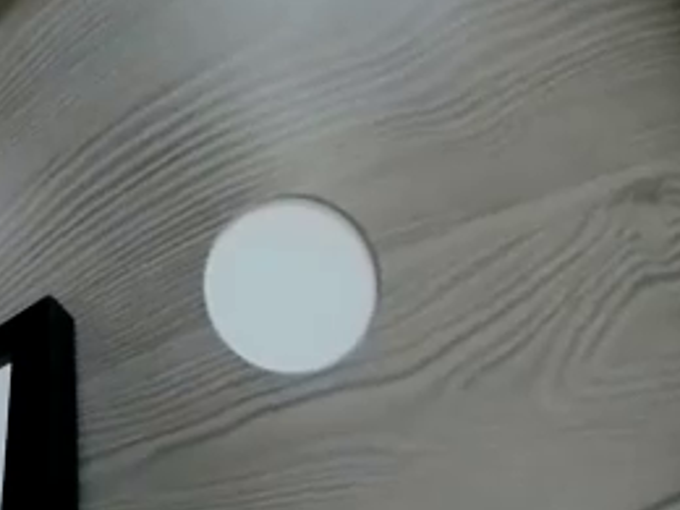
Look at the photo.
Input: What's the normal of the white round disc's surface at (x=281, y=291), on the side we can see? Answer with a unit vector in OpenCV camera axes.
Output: (0.25, 0.00, -0.97)
